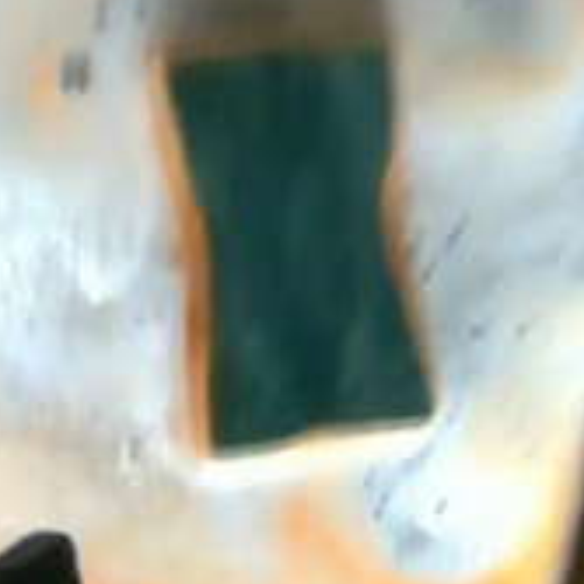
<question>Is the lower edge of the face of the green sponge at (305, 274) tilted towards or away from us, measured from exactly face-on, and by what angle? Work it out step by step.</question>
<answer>Normal (right, down, forward): (0.06, 0.23, -0.97)
Result: 13 degrees away.</answer>
